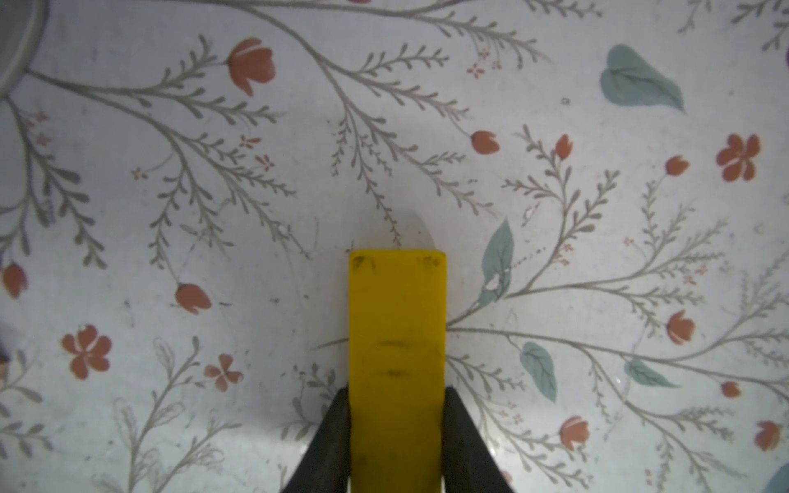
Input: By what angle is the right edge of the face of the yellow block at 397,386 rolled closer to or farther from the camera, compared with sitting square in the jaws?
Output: 0 degrees
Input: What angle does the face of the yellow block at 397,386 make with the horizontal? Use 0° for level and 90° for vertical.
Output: 3 degrees
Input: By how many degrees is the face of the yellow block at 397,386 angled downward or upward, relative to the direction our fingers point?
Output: 25 degrees upward
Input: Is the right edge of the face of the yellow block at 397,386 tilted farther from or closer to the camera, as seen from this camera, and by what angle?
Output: 0 degrees
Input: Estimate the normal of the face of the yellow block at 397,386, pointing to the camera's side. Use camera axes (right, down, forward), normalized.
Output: (0.00, 0.04, -1.00)
